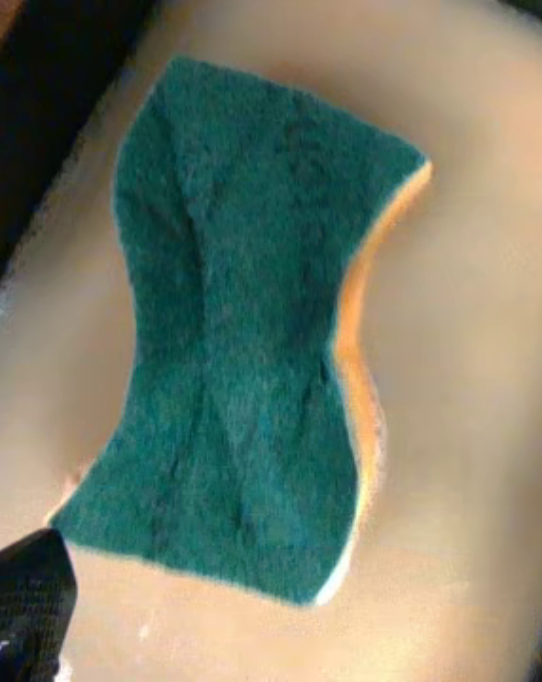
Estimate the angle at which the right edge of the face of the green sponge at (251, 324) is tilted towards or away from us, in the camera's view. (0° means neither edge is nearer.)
Towards by 6°.
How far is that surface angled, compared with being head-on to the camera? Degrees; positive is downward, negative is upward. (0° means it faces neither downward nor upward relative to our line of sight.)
-7
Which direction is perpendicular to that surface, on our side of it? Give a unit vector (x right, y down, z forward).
[-0.08, -0.09, -0.99]
